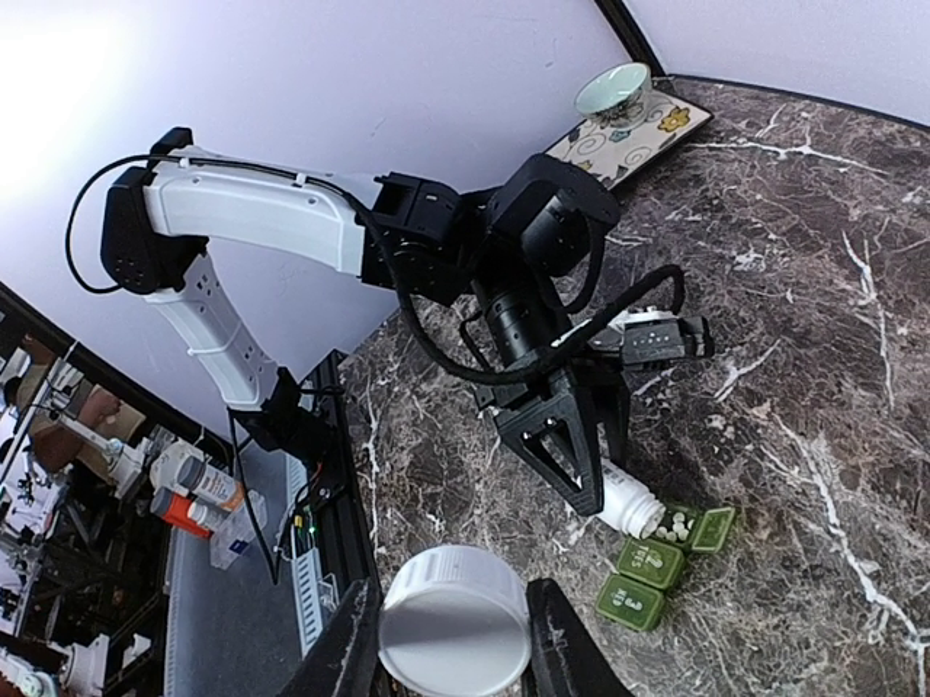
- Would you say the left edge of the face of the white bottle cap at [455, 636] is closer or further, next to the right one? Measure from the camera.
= Further
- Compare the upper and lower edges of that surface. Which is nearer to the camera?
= The upper edge
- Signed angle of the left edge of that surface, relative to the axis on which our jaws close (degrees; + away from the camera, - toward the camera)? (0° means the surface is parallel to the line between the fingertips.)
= 6
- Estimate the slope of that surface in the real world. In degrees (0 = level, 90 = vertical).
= 59°
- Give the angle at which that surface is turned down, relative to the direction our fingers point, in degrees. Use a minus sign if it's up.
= -16
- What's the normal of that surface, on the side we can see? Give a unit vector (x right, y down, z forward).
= x=-0.09, y=0.16, z=-0.98
